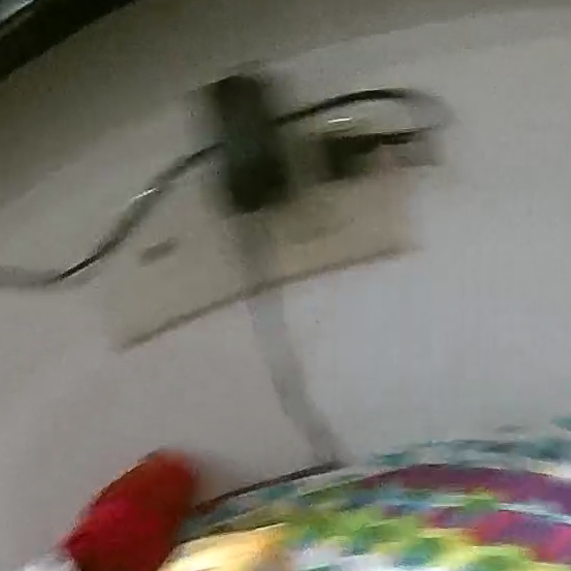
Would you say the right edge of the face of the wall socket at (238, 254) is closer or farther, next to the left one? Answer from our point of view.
closer
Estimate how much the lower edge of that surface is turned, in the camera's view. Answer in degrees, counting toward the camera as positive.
-7
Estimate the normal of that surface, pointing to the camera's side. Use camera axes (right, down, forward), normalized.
[-0.21, 0.16, -0.96]
